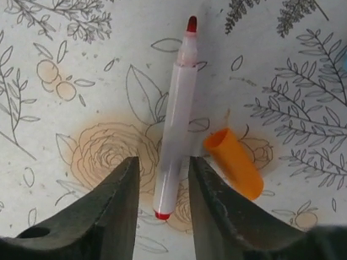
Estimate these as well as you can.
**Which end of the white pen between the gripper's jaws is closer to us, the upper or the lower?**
upper

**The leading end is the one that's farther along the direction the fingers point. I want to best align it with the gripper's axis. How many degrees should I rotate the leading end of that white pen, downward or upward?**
turn it 64 degrees down

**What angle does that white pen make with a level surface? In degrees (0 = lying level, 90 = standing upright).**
2 degrees

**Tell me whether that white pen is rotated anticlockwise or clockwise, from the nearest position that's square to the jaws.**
clockwise

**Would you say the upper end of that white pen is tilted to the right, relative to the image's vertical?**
yes

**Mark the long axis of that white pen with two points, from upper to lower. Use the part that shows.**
column 193, row 16 and column 161, row 219

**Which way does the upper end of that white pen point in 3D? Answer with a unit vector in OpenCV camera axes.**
[0.14, -0.89, -0.44]

